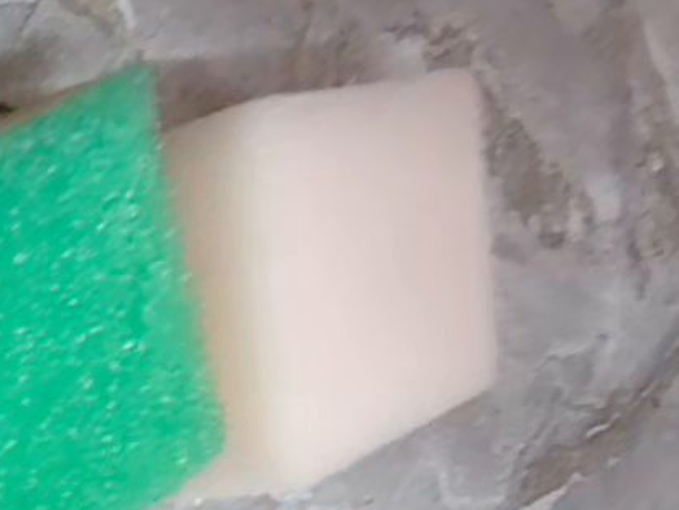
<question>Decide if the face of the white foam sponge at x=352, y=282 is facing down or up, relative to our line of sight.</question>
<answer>up</answer>
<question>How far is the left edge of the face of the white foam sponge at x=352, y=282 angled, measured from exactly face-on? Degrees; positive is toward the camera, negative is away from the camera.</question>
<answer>65</answer>
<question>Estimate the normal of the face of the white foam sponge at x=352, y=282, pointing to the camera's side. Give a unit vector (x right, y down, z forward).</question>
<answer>[0.89, -0.14, -0.43]</answer>
